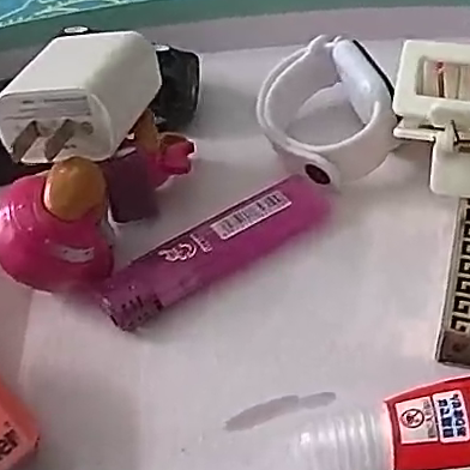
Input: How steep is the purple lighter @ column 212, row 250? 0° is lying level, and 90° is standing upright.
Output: 0°.
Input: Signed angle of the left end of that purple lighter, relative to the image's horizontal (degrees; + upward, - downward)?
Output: -30
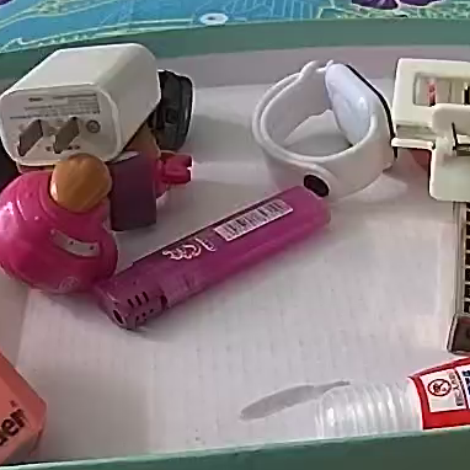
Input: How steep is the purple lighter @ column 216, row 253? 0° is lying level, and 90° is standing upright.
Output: 0°.
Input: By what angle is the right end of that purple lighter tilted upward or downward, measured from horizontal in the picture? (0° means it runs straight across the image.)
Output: 27° up.
